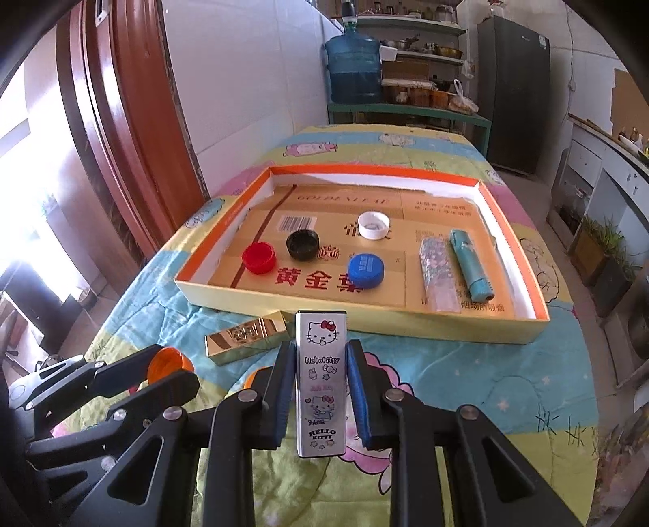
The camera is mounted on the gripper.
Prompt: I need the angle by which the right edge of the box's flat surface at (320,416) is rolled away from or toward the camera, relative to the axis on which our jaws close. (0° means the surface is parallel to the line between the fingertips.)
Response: 6 degrees away

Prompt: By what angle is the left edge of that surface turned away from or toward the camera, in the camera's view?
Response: 6 degrees toward

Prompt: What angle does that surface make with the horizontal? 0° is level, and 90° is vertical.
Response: 36 degrees

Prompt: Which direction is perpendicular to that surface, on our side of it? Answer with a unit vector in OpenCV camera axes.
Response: (0.12, -0.22, -0.97)

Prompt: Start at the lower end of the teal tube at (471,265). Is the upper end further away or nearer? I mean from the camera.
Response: further away

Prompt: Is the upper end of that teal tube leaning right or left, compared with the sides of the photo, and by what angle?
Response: 22 degrees left

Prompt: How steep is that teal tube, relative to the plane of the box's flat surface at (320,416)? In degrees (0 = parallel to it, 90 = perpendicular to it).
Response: 30 degrees

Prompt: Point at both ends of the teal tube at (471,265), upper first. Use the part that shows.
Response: (455,228) and (484,302)

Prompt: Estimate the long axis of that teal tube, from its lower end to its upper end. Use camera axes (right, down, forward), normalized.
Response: (0.08, -0.72, 0.69)

